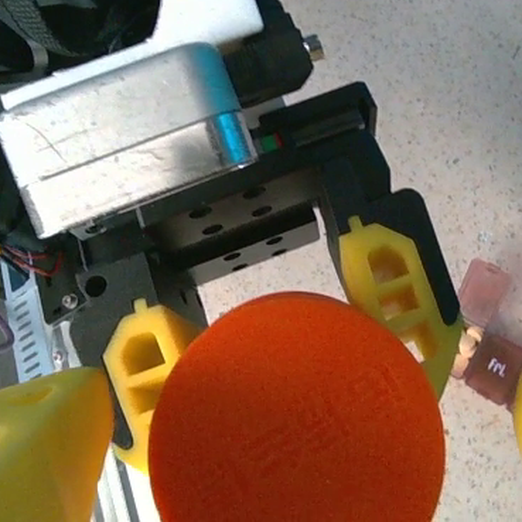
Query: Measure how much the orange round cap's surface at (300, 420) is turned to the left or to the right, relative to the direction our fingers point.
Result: 5° right
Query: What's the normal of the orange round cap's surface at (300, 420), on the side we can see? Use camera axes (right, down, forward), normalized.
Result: (-0.03, -0.19, -0.98)
